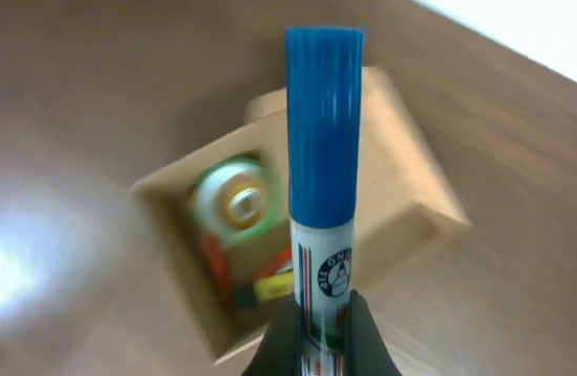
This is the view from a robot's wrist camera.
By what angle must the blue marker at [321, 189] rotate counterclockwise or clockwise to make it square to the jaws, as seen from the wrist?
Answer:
0 degrees
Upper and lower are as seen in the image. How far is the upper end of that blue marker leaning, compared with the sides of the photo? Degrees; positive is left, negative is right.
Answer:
0
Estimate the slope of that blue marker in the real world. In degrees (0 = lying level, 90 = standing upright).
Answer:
26 degrees
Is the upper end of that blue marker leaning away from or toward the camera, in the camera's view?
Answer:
toward
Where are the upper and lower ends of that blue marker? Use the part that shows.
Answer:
[323, 27] and [320, 351]
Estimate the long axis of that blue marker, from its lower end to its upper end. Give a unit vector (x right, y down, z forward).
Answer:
x=-0.02, y=-0.95, z=-0.31
